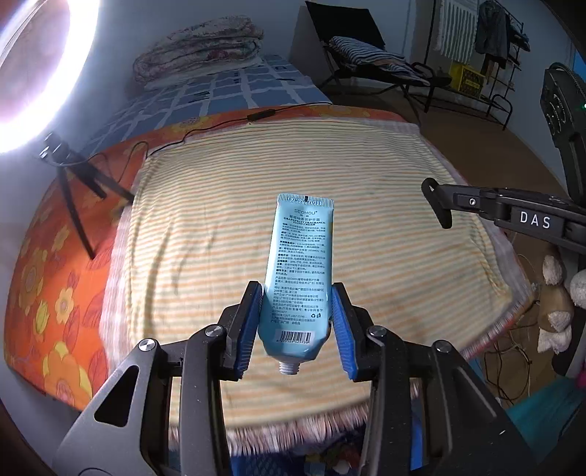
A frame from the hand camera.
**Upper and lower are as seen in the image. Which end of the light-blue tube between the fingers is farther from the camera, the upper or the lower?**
Upper.

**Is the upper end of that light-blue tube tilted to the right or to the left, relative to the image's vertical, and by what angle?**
Right by 5°.

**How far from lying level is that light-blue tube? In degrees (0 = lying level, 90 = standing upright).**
6°.

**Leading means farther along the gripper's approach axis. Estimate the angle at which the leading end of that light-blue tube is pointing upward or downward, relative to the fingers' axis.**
Up by 45°.

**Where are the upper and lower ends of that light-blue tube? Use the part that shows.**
(305, 194) and (291, 374)

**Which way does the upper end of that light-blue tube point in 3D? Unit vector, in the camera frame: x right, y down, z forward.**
(0.09, -0.88, 0.47)

